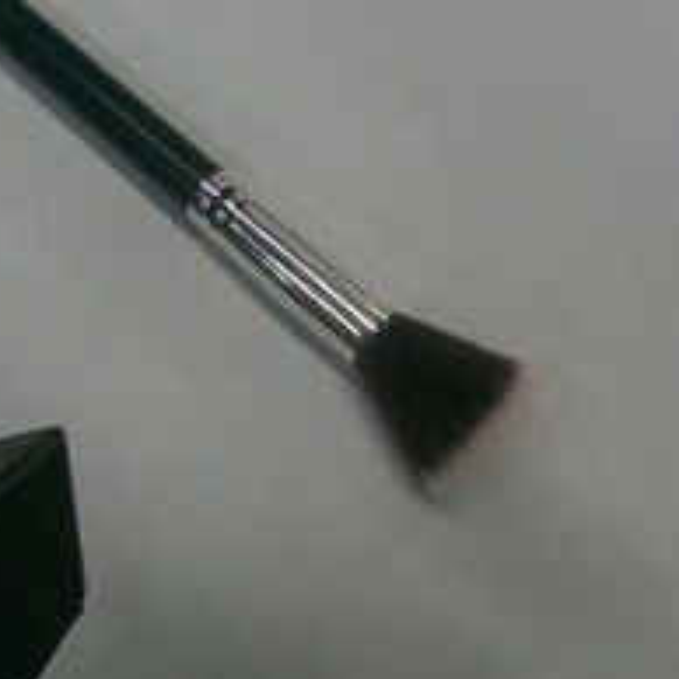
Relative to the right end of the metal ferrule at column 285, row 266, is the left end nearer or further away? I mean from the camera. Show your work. Ends: left column 197, row 189; right column 368, row 339
Axis, right to left (right, down, forward): [-0.74, -0.65, 0.20]
Result: further away
